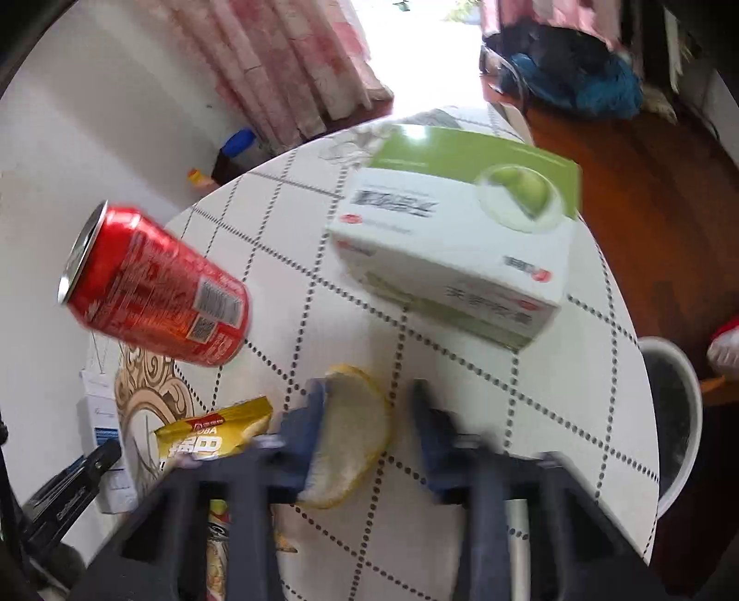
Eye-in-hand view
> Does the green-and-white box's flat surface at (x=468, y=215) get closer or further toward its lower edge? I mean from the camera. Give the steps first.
Normal (right, down, forward): (-0.28, -0.34, -0.90)
Result: Closer
